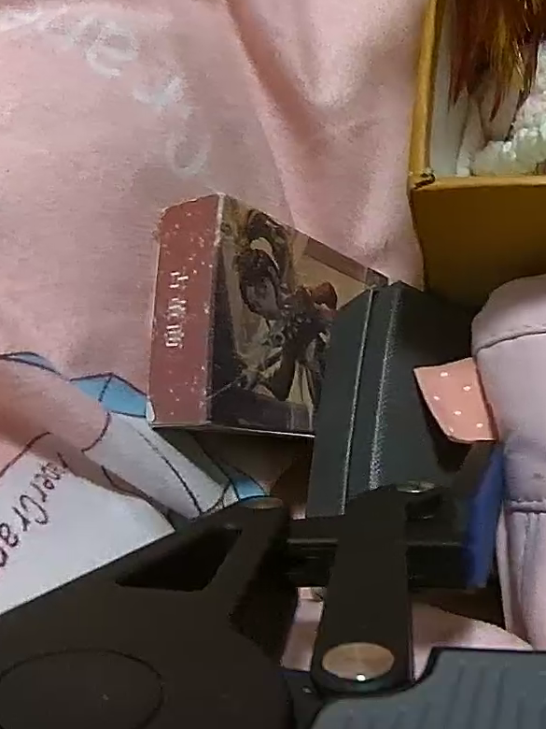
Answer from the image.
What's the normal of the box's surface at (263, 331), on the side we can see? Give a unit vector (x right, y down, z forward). (0.76, -0.08, -0.64)
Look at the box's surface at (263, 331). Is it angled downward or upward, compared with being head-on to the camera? Up
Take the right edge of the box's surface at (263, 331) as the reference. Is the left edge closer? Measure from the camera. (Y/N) Y
